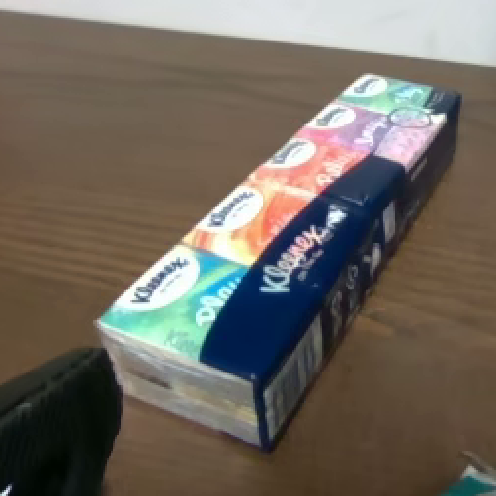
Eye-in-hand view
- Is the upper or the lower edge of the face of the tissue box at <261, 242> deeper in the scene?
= Upper
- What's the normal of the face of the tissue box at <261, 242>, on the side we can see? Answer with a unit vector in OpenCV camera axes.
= (-0.07, -0.75, -0.66)
